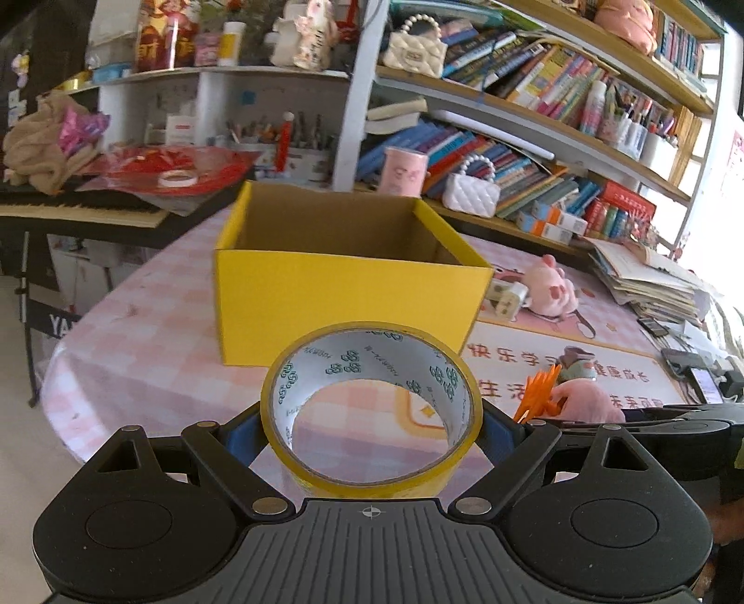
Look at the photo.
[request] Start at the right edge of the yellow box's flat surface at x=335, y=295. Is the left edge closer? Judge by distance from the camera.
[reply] yep
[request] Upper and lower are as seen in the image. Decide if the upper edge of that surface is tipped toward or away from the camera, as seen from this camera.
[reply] toward
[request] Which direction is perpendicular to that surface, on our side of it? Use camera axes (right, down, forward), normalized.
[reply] [0.20, 0.56, -0.80]
